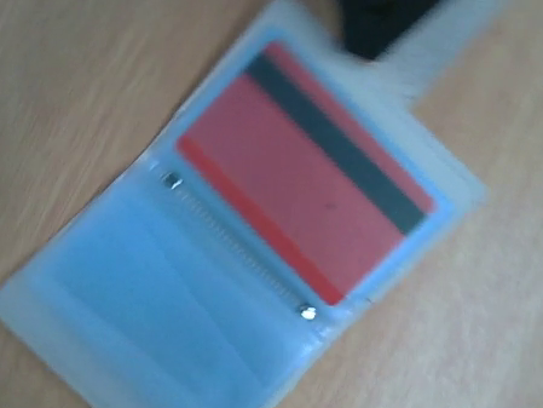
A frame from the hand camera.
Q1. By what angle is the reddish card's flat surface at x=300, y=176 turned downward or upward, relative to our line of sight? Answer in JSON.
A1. {"direction": "up", "degrees": 16}

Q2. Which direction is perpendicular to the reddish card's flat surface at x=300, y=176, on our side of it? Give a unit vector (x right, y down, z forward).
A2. x=0.07, y=-0.22, z=-0.97

